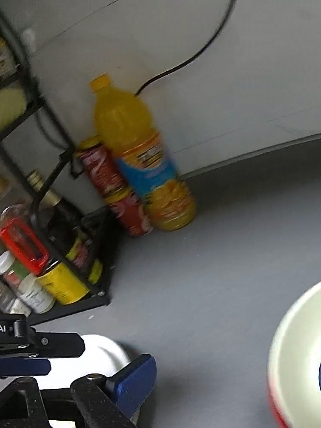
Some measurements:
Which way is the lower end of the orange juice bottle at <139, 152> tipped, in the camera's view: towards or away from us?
Away.
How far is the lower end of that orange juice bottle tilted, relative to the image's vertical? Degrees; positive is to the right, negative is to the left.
29
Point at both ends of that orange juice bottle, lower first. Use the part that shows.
<182, 227> and <97, 77>
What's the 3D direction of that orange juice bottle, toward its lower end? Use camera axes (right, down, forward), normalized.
(0.47, 0.77, 0.42)
